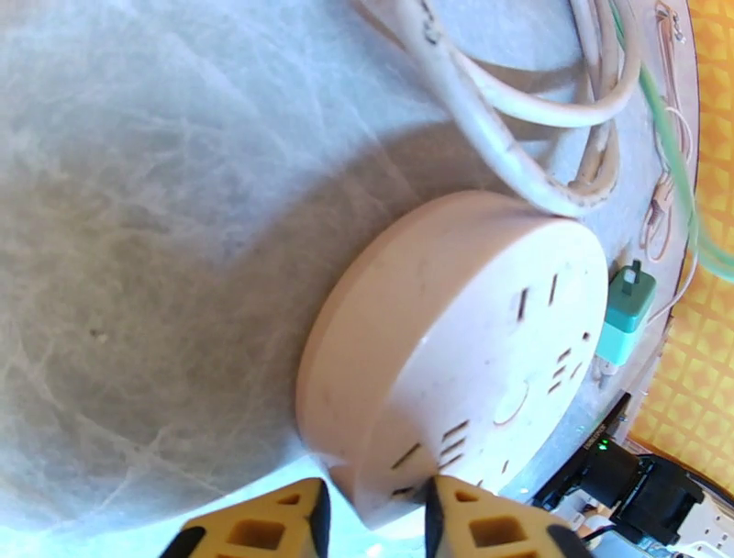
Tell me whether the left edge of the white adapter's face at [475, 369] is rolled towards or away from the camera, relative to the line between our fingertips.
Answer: towards
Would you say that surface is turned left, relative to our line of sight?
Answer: nope
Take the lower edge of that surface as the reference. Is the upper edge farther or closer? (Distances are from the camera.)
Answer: closer
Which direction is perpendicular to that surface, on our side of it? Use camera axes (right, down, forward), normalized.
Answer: [0.54, 0.34, -0.77]
